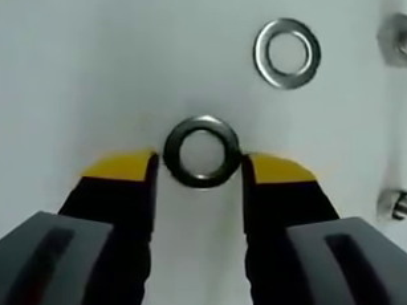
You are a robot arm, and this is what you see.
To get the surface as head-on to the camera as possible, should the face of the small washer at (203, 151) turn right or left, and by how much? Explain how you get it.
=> Normal (right, down, forward): x=0.03, y=0.13, z=-0.99
Result: turn it 1° left
